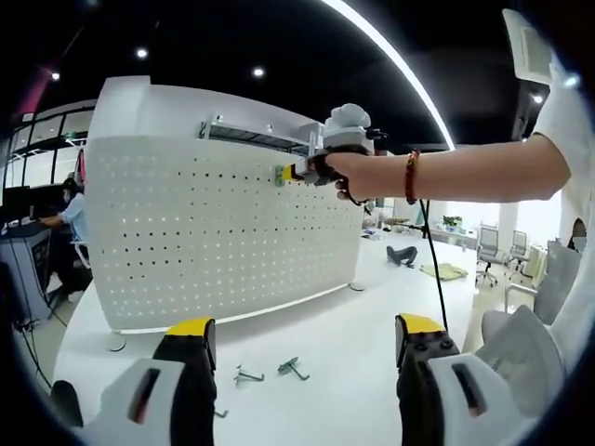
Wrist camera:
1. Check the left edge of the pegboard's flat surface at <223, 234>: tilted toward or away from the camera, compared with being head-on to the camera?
toward
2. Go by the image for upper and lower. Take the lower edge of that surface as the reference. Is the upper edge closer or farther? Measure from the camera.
closer
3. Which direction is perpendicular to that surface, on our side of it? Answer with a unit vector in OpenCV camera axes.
(0.60, 0.16, -0.79)
